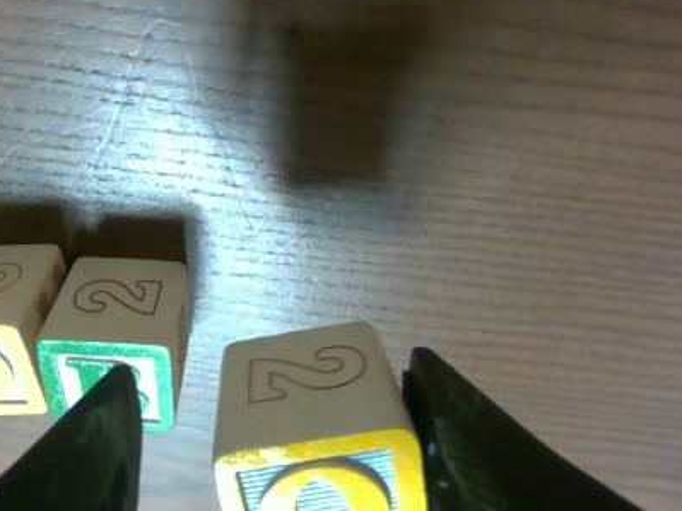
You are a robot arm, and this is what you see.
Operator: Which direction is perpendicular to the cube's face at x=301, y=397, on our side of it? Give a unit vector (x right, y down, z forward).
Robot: [-0.11, -0.85, -0.51]
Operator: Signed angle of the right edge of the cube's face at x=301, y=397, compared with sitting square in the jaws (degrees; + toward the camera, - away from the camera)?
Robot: 10
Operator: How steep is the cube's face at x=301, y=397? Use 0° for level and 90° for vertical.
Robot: 83 deg
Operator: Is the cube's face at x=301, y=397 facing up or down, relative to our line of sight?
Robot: Up
